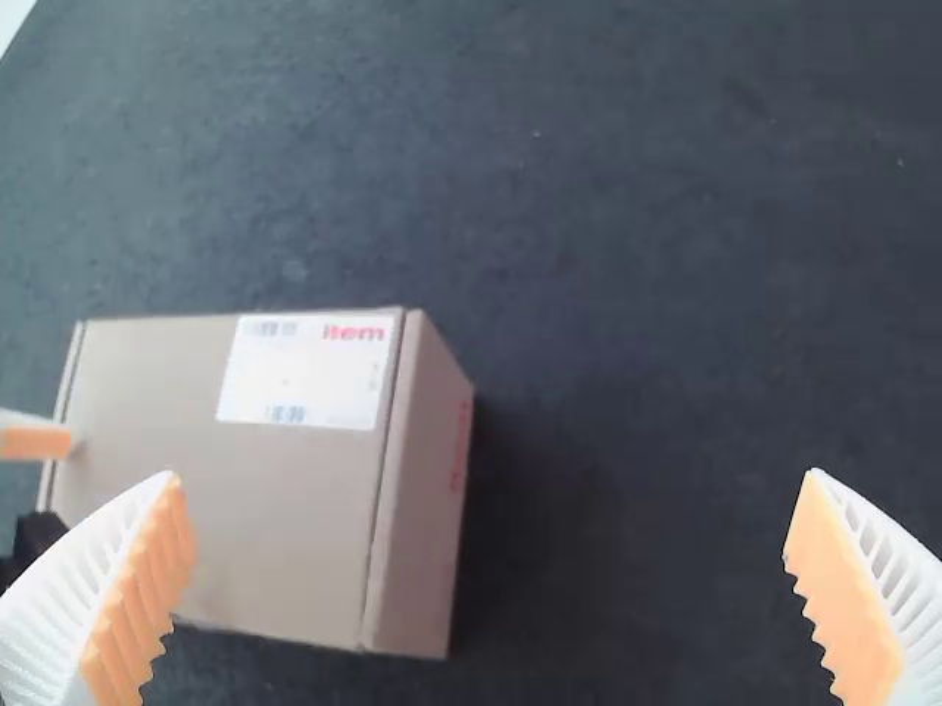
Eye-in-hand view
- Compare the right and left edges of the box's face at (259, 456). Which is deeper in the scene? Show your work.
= Normal (right, down, forward): [-0.24, -0.37, -0.90]
Result: The left edge
